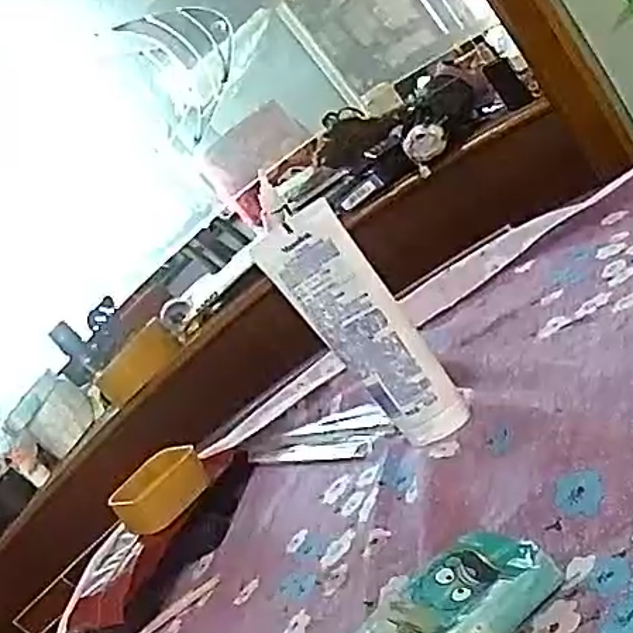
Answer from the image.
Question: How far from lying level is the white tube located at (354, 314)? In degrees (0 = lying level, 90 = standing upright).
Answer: 83°

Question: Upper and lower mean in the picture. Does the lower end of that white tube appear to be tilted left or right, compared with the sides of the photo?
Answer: right

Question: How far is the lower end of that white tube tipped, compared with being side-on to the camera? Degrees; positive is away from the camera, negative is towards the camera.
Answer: 5

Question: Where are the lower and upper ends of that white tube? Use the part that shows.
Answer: (452, 440) and (258, 191)

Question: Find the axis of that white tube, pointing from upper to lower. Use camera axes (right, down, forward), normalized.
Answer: [0.62, 0.78, 0.05]

